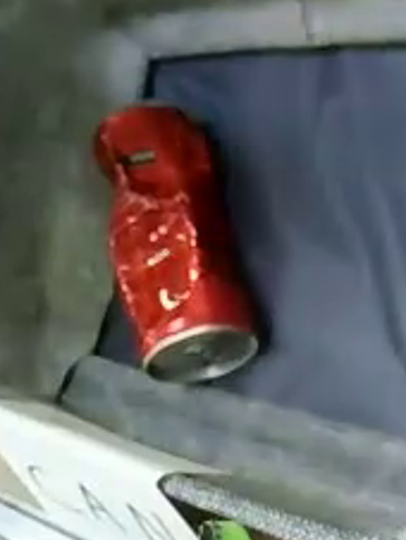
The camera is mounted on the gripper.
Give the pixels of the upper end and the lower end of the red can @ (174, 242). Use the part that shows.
(140, 105) and (204, 380)

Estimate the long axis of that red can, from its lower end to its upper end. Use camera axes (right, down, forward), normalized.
x=-0.21, y=-0.92, z=0.33

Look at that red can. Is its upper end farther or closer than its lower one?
farther

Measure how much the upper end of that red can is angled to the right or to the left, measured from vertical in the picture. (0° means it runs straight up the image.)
13° left

